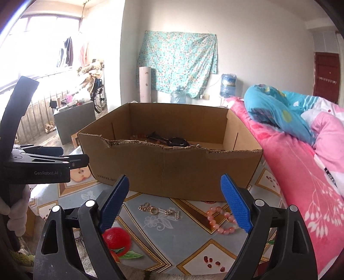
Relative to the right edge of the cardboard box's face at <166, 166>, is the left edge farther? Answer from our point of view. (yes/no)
yes
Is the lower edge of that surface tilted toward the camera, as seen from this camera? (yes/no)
no
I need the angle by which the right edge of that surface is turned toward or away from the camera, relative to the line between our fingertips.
toward by 7°
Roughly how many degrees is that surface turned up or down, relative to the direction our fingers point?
down by 16°
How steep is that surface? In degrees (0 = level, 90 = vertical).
89°
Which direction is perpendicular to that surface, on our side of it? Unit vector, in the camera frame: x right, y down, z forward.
[-0.15, 0.50, -0.85]
